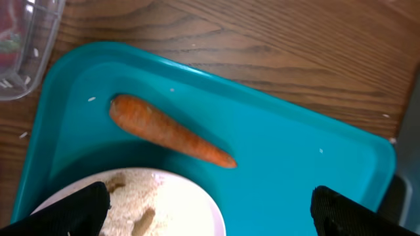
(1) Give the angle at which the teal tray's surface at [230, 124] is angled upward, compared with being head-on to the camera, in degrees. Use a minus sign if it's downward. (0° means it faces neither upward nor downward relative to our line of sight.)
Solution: -15
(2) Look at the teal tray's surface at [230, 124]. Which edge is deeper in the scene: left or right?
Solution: Right
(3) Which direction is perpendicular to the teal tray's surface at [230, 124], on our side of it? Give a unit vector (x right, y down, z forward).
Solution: (0.30, 0.22, -0.93)
